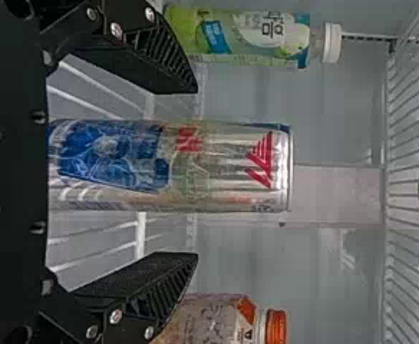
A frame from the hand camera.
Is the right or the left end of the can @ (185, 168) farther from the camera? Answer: The left end
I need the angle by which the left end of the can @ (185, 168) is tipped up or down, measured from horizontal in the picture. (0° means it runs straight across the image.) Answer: Up by 2°
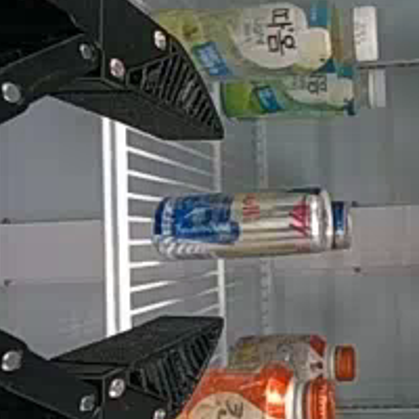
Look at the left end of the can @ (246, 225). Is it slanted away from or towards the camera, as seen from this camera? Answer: Away from the camera
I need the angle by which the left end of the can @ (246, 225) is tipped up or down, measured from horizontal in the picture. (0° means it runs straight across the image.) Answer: Down by 3°
